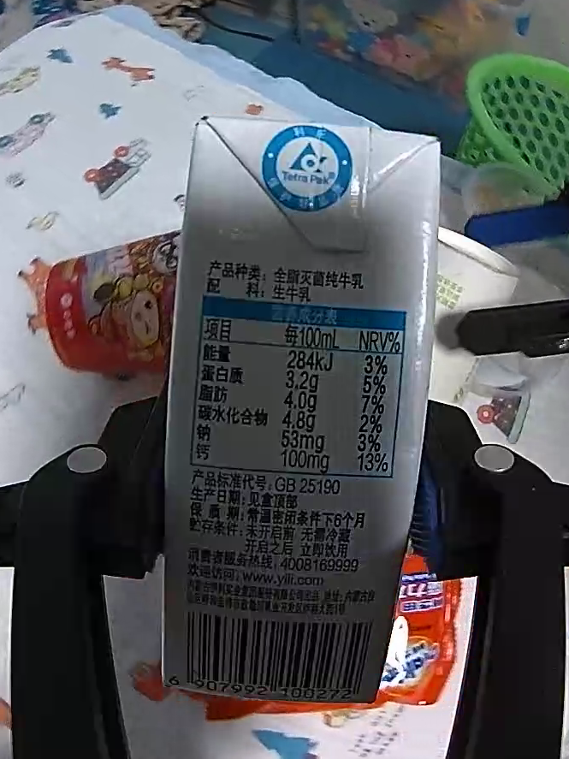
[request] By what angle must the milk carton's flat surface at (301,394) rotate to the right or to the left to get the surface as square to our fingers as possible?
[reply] Turn it right by 3 degrees
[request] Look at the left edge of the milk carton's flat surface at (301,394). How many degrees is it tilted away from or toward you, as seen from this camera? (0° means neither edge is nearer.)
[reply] 0 degrees
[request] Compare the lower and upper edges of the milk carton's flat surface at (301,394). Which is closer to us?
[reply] Upper
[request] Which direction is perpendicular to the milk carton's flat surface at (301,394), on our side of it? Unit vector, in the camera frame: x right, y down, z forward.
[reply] (-0.03, 0.13, -0.99)
